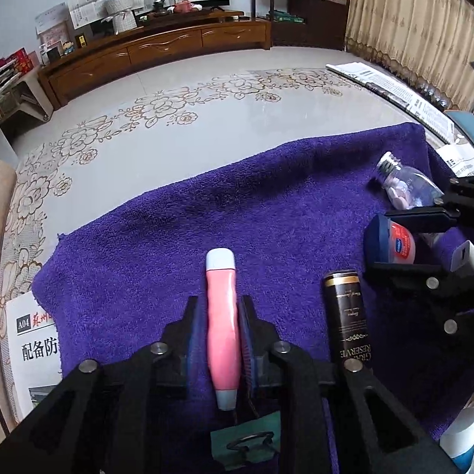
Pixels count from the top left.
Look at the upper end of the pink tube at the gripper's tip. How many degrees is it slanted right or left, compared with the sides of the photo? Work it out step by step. Ends: upper (220, 248); lower (225, 410)
Result: 2 degrees left
